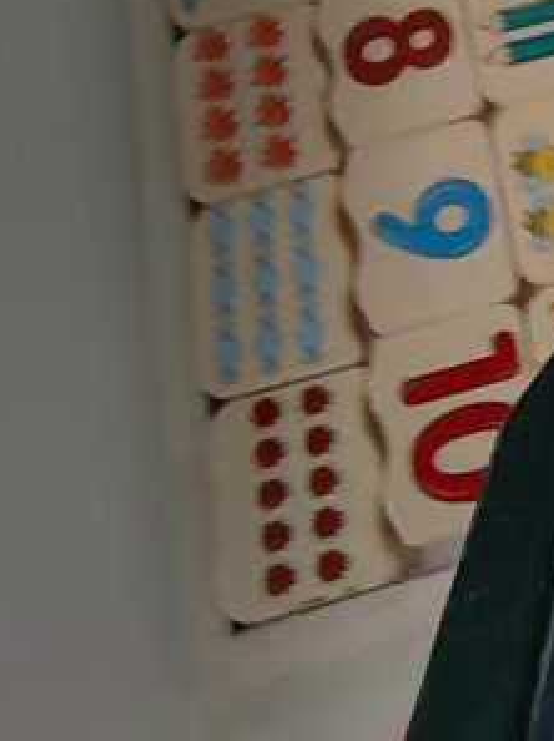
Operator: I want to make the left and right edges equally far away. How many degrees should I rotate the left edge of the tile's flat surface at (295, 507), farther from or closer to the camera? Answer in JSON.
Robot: {"turn": "closer", "degrees": 26}
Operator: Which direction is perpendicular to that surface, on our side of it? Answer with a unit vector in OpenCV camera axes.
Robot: x=-0.46, y=-0.12, z=-0.88
